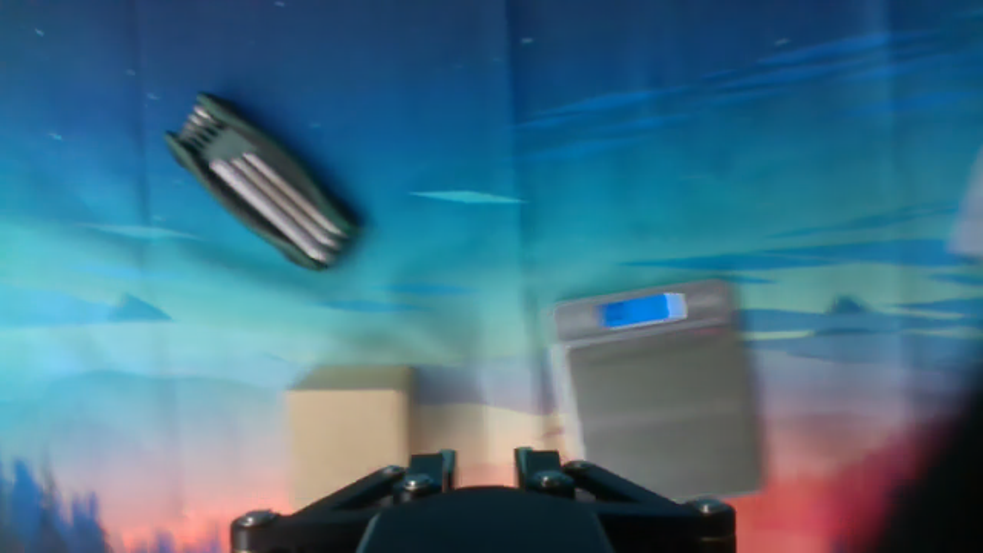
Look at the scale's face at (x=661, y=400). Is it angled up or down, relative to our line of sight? Down.
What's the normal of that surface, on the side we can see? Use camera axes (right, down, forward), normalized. (0.04, 0.09, -1.00)
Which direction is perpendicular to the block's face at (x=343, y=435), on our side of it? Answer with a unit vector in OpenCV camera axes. (0.00, 0.04, -1.00)
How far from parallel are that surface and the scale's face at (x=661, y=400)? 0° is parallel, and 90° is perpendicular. 3 deg.
